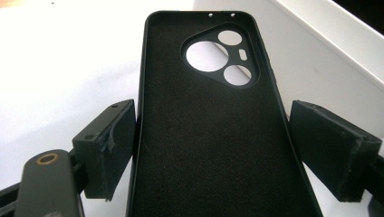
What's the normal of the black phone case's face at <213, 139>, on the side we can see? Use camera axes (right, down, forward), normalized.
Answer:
x=0.04, y=-0.45, z=-0.89
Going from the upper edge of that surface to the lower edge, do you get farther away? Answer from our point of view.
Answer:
No.
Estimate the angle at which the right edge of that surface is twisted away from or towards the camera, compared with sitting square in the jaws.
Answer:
2° away from the camera.
